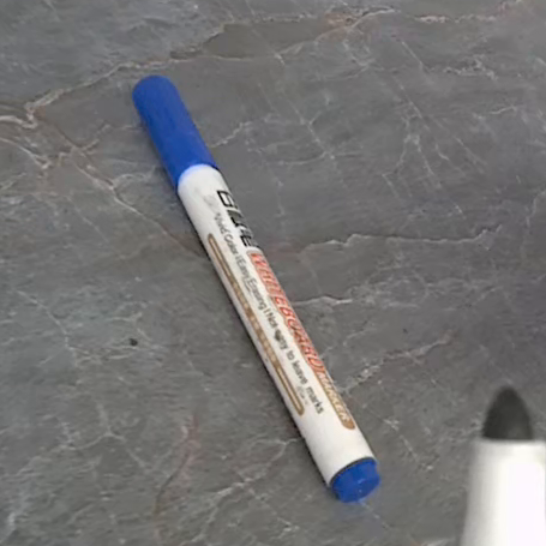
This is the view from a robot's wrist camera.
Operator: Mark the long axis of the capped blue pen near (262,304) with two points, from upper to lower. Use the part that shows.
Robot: (142,79) and (365,498)
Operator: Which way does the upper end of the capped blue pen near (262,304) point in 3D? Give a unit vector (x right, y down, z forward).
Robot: x=-0.41, y=-0.73, z=0.55
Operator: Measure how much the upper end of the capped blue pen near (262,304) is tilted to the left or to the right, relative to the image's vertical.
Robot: left by 28 deg
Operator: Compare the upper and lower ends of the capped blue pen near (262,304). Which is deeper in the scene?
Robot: upper
